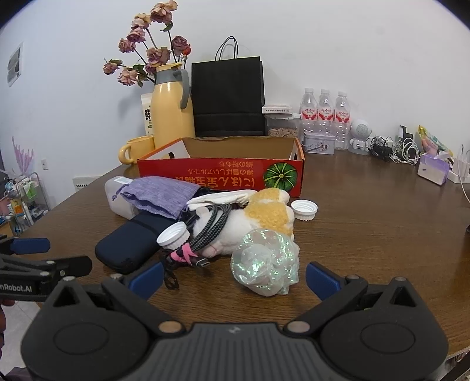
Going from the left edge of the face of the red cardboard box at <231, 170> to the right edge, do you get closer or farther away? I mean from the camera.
closer

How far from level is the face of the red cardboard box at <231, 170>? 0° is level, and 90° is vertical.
88 degrees

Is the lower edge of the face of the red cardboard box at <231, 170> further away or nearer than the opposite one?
further away

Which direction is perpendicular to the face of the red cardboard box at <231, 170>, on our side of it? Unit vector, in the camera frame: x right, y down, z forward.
(-0.19, 0.44, -0.88)

